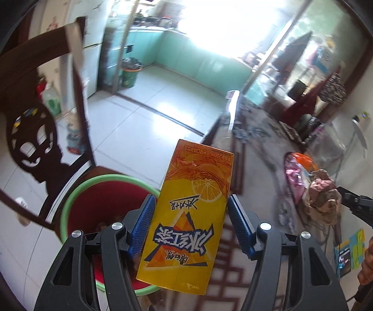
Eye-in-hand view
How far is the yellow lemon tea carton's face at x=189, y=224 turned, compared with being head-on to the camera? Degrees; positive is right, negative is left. 4
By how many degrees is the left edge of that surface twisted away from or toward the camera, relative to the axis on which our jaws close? toward by 4°
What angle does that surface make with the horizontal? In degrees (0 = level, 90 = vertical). 20°
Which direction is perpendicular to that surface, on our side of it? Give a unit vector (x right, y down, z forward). x=0.05, y=-0.50, z=-0.87
